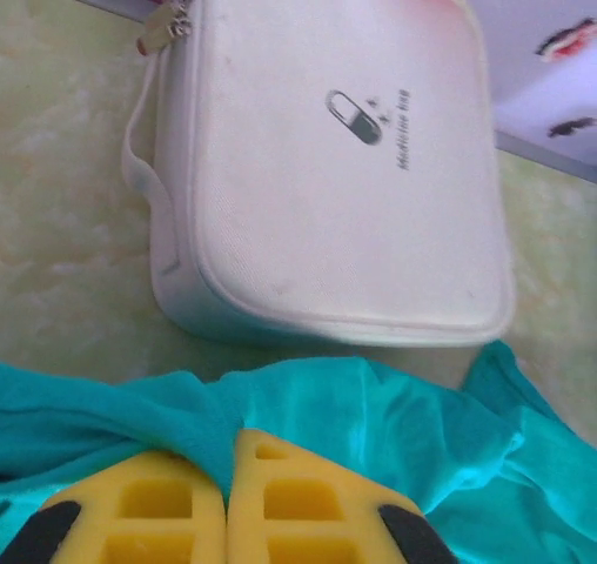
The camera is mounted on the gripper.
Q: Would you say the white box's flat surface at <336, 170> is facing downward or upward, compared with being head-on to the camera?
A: Up
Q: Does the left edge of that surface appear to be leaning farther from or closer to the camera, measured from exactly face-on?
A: Closer
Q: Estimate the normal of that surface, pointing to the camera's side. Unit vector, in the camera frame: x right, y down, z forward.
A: (0.54, -0.18, -0.83)
